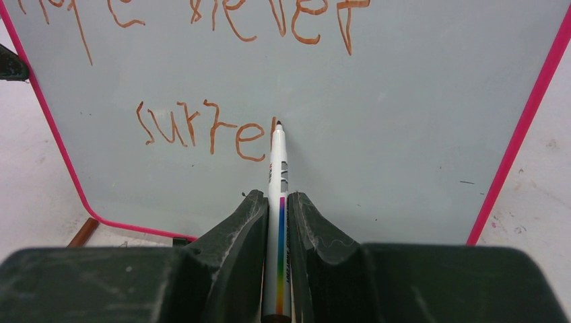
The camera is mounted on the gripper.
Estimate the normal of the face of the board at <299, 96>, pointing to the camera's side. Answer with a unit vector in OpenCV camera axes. [-0.20, 0.48, -0.85]
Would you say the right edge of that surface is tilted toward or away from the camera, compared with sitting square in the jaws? toward
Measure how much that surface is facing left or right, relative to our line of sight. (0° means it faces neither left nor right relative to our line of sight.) 10 degrees left
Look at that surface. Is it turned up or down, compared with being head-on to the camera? down
